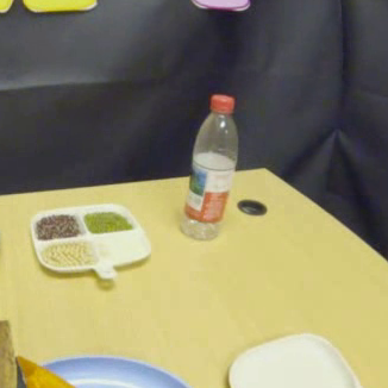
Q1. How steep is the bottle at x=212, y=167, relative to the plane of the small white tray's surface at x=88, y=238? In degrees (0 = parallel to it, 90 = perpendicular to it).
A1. 82 degrees.

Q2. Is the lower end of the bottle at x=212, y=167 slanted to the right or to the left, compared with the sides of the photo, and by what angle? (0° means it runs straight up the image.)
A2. 8 degrees left.

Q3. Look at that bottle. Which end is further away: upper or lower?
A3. Lower.

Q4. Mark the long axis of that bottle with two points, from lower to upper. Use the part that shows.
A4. x=199, y=239 and x=220, y=94

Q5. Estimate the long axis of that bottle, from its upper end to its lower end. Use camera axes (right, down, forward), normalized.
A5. x=-0.14, y=0.93, z=0.33

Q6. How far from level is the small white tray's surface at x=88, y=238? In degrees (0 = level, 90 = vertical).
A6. 1 degree.

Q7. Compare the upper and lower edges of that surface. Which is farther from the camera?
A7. Upper.

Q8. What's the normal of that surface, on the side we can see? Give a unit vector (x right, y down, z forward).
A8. x=0.15, y=-0.88, z=-0.46

